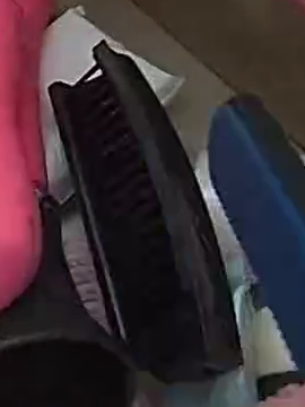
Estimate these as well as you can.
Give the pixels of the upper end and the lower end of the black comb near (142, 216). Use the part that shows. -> (90, 47) and (189, 384)
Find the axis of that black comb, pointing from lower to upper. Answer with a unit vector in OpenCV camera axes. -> x=-0.27, y=-0.83, z=0.48
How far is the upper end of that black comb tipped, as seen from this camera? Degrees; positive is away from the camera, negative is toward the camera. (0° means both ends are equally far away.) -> 30
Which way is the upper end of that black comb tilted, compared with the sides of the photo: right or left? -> Left.
